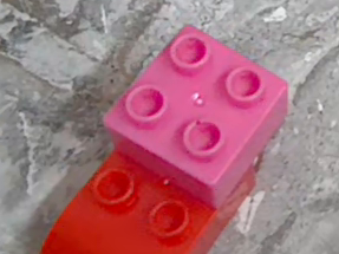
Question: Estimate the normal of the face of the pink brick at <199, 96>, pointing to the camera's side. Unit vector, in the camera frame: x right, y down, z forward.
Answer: x=-0.11, y=-0.36, z=-0.93

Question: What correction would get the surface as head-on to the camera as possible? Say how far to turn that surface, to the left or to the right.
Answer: Turn it 5 deg right.

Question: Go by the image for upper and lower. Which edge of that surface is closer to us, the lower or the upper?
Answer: Lower.

